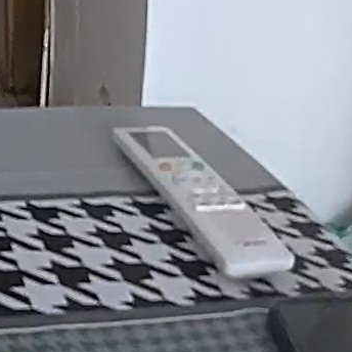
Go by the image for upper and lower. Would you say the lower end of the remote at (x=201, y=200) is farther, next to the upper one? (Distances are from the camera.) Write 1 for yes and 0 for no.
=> 0
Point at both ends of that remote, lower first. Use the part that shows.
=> (x=275, y=285) and (x=122, y=119)
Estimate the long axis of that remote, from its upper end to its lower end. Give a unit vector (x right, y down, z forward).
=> x=0.43, y=0.43, z=-0.79
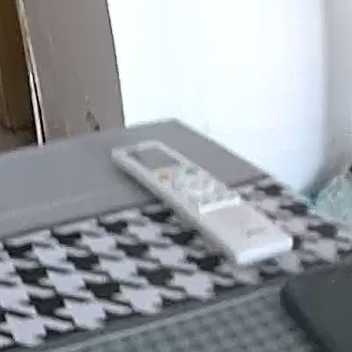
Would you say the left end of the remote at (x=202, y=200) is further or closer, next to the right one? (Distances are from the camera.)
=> further
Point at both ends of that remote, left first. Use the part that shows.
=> (x=119, y=140) and (x=281, y=265)
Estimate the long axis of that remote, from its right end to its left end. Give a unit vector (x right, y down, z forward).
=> x=-0.51, y=-0.35, z=0.79
